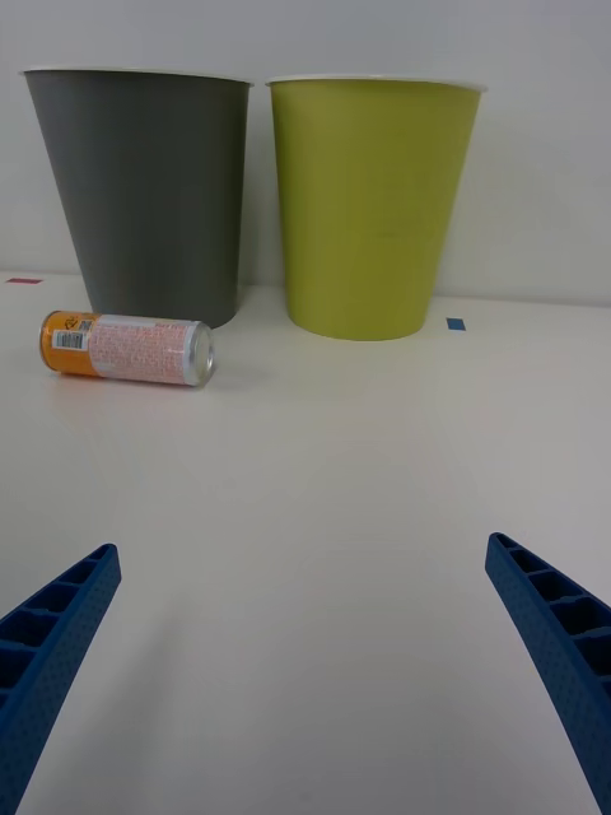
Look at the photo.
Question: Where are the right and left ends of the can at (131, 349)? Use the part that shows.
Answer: (213, 357) and (39, 340)

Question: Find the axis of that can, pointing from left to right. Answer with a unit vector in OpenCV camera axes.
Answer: x=0.99, y=0.11, z=-0.11

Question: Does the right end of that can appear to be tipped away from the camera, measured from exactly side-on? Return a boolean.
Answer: False

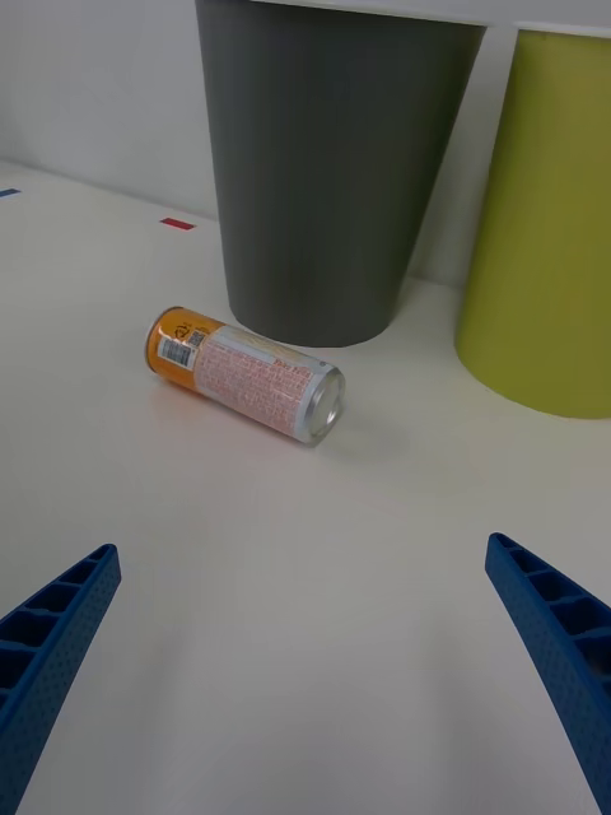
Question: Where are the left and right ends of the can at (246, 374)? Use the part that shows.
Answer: (150, 329) and (338, 418)

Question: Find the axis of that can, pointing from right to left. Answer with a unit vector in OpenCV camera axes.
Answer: x=-0.85, y=-0.41, z=0.34

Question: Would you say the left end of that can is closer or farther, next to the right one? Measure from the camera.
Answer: Farther

